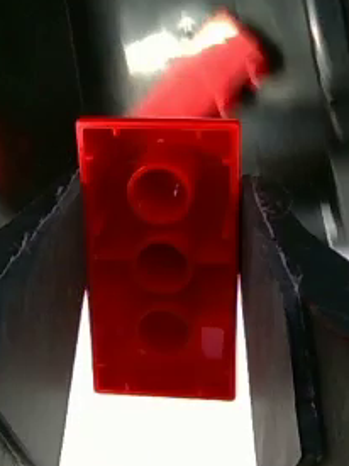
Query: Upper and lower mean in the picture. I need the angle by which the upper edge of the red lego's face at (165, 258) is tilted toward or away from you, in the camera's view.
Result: 23° toward.
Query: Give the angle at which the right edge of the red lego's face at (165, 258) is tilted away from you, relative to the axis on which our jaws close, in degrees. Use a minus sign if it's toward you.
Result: -4
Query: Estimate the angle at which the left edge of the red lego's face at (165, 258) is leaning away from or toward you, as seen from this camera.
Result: 7° away.
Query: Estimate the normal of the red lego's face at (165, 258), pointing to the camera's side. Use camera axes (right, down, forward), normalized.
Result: x=-0.10, y=0.36, z=-0.93
